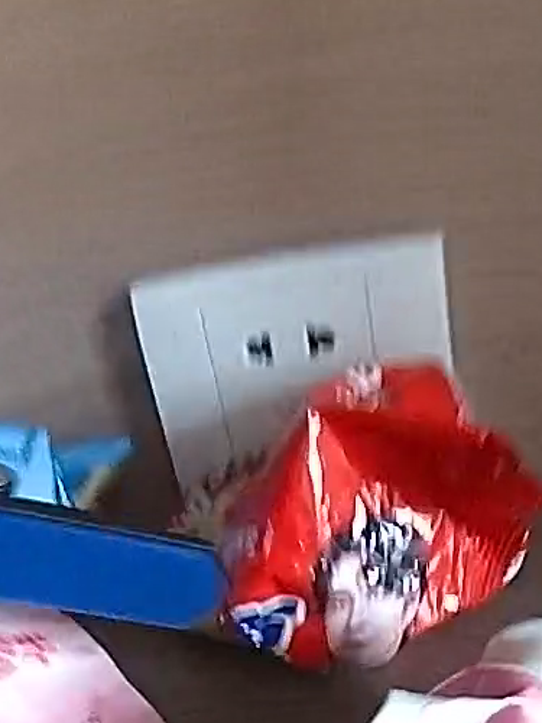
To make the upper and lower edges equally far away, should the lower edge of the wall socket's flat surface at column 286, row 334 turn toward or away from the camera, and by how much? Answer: turn it toward the camera by 15°
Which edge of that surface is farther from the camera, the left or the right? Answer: the left edge
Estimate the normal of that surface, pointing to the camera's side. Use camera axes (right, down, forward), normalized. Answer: (-0.22, 0.28, -0.93)
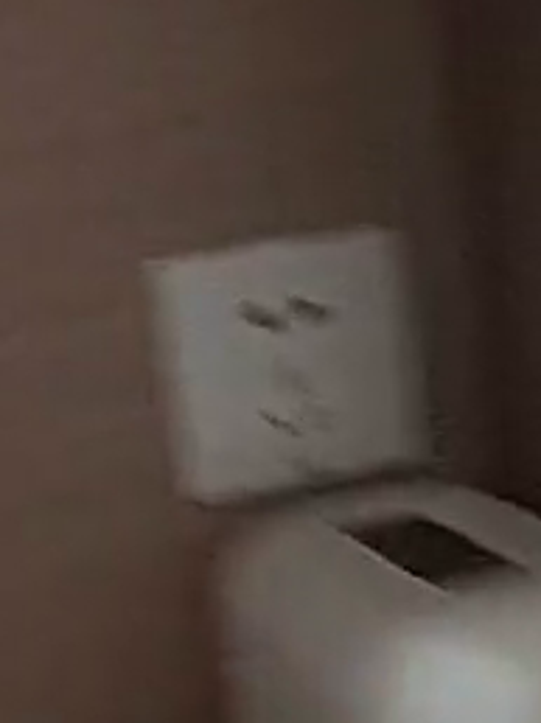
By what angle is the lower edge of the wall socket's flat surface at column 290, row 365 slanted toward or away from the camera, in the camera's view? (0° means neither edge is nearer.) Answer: away from the camera by 6°
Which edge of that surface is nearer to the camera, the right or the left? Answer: the left edge
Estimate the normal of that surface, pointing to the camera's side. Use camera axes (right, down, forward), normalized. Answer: (0.25, 0.10, -0.96)
